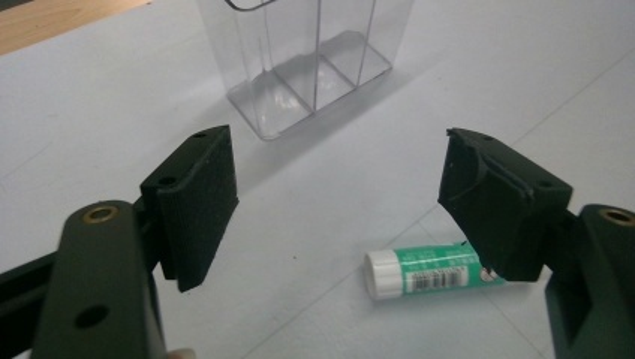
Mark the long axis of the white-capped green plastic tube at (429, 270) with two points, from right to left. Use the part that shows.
(501, 267) and (365, 272)
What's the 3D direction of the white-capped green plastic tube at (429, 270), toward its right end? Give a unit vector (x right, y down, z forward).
[1.00, -0.02, 0.05]
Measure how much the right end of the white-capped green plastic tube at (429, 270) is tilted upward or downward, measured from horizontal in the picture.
Upward by 2 deg
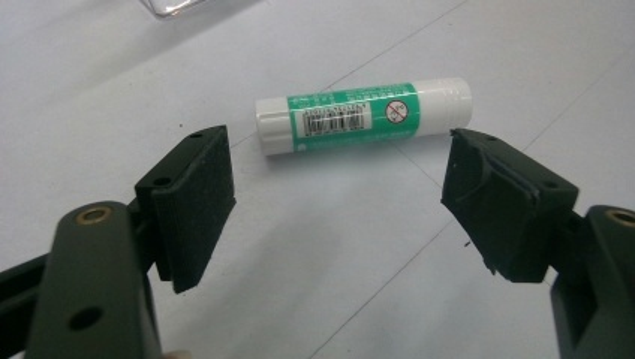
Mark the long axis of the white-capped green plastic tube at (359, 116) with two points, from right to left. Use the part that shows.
(470, 102) and (257, 130)
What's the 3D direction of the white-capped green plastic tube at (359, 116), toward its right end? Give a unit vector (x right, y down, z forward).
[0.98, -0.15, 0.12]
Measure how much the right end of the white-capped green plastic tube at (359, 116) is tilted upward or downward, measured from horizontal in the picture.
Upward by 7 deg
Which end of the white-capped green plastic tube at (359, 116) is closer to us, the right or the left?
The left end
